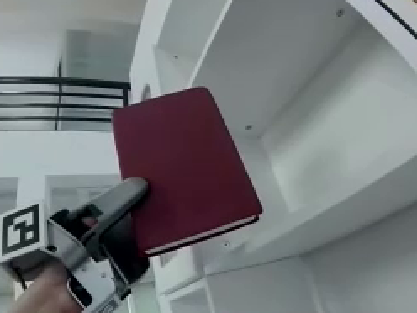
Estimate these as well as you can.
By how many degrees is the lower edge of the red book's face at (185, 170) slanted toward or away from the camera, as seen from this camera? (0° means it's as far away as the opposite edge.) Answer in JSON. {"direction": "toward", "degrees": 28}
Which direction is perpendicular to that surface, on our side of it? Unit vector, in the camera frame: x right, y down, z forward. [0.01, -0.52, -0.86]
